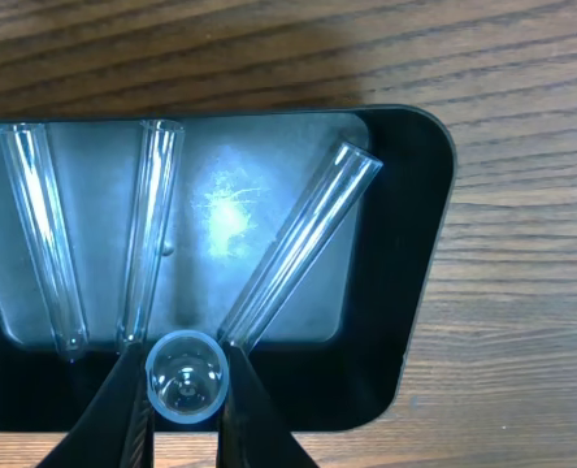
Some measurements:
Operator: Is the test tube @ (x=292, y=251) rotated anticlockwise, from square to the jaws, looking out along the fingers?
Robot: no
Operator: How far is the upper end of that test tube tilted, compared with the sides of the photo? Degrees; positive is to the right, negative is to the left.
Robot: 33
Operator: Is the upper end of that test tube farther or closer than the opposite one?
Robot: closer
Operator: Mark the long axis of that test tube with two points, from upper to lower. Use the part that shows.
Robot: (x=359, y=149) and (x=229, y=348)
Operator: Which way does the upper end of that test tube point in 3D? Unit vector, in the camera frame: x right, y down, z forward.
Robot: [0.50, -0.81, -0.32]
